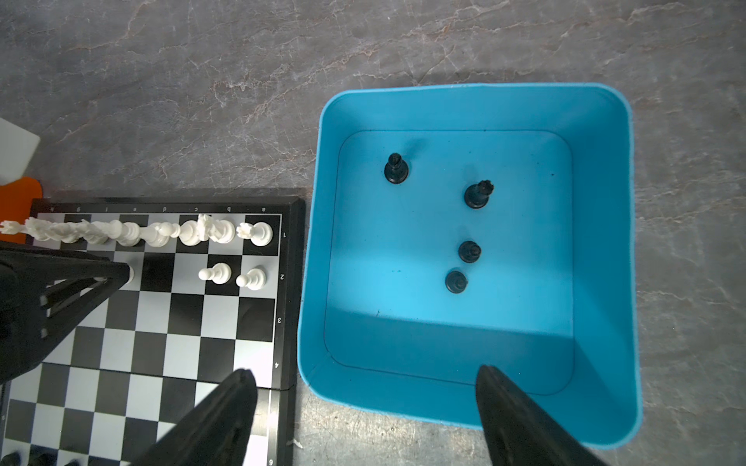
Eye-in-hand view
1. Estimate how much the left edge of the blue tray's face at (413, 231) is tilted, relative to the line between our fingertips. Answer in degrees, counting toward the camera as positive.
-9
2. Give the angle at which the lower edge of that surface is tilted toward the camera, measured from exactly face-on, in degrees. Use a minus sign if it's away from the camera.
7
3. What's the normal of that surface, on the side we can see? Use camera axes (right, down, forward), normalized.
x=-0.12, y=-0.11, z=-0.99
